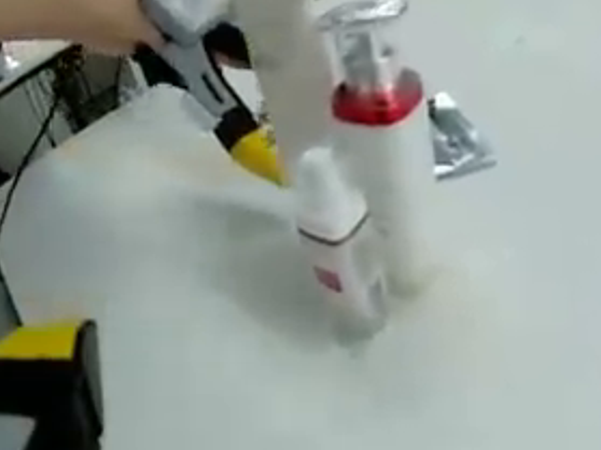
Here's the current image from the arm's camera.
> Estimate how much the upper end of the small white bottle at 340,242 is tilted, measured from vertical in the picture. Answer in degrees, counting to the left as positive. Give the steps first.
Ends: upper 309,148; lower 372,334
Result: 19
